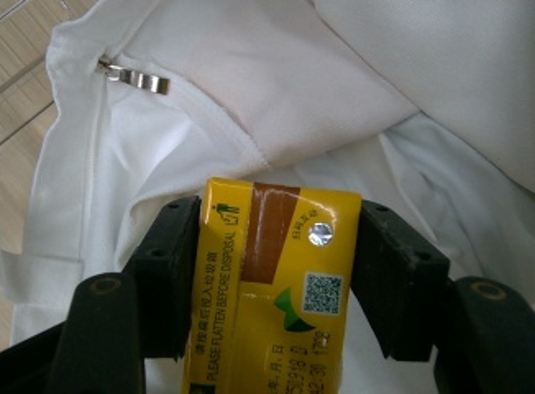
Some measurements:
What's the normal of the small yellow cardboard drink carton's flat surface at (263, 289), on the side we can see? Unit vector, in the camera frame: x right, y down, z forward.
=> [0.10, 0.02, -0.99]
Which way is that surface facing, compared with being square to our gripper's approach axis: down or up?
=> up
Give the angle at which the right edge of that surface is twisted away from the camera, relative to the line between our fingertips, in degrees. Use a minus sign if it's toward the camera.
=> 1
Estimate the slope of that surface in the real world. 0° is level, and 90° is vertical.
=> 6°
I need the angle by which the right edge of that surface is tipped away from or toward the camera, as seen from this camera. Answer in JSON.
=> {"direction": "away", "degrees": 5}
